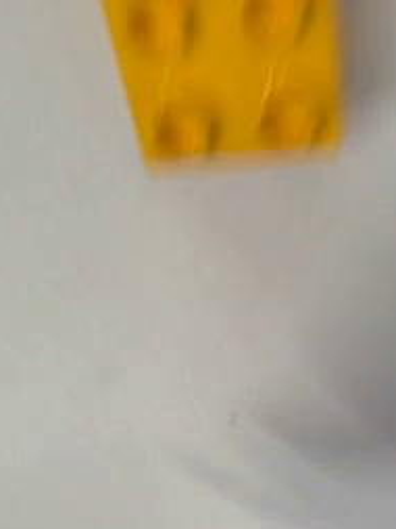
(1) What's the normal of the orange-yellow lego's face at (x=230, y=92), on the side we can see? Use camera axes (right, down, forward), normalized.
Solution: x=-0.17, y=0.58, z=-0.80
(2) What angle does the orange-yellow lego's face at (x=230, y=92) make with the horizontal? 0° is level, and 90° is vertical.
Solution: 4 degrees
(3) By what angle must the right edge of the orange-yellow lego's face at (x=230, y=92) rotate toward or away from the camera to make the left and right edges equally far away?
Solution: turn it 9 degrees away from the camera
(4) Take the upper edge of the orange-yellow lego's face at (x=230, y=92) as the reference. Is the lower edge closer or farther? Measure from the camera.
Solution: farther
